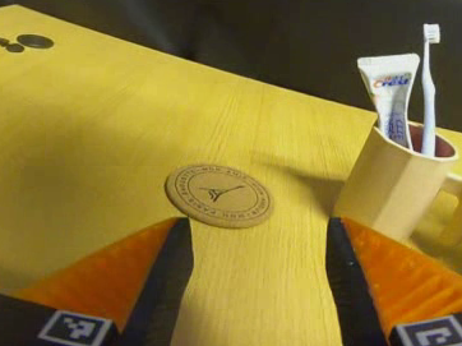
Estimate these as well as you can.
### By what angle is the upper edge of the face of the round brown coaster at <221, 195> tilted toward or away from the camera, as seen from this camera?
51 degrees away

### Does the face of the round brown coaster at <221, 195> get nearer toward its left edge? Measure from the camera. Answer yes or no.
yes

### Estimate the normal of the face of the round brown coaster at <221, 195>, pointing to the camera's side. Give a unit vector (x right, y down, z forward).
[0.28, -0.79, -0.55]

